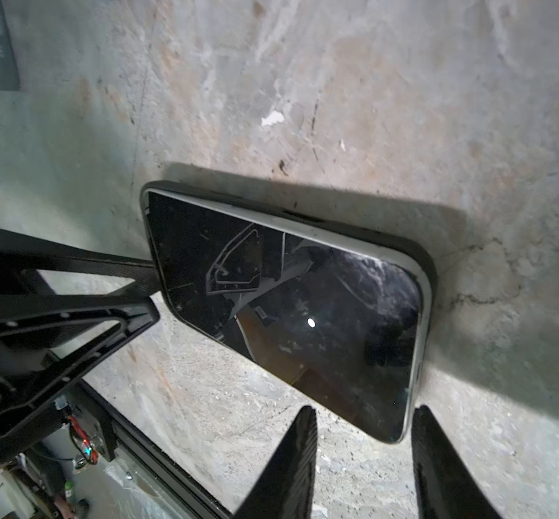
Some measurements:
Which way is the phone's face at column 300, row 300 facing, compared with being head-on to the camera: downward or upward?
Down.
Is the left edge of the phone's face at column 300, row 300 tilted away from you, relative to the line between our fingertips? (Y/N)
Y
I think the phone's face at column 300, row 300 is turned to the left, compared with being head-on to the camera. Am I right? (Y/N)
Y
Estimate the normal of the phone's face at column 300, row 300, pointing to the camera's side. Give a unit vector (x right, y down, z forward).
x=-0.67, y=0.34, z=-0.66
